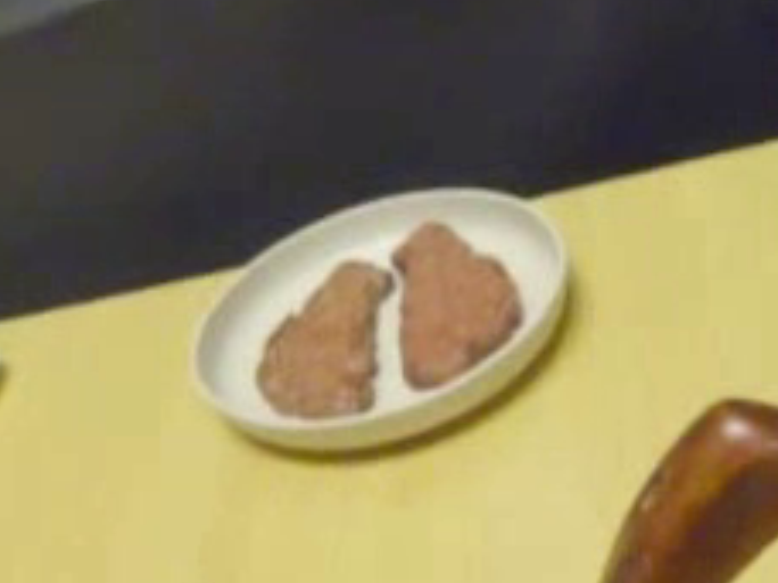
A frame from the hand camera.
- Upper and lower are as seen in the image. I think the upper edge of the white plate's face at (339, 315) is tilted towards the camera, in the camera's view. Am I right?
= No.
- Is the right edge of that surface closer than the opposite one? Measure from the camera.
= Yes.
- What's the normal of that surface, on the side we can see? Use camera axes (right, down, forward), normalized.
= [-0.38, -0.75, -0.54]
